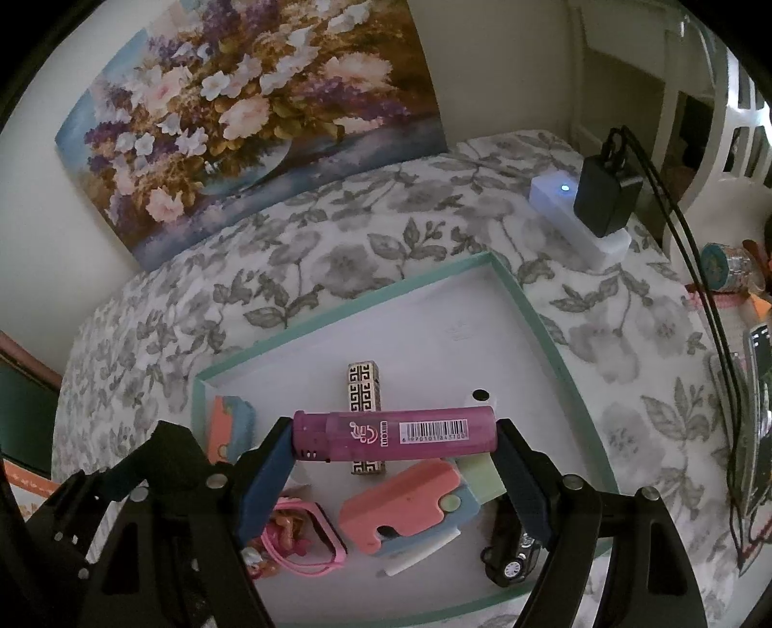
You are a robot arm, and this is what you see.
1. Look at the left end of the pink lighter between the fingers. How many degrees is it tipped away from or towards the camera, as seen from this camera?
4 deg towards.
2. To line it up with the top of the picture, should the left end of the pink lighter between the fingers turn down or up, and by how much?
Turn it 3 deg up.
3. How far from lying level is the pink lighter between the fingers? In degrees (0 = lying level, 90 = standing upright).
16 deg.
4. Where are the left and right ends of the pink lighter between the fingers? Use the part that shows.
(x=292, y=437) and (x=496, y=427)
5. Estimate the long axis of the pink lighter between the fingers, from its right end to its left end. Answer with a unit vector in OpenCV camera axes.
[-1.00, 0.02, -0.04]
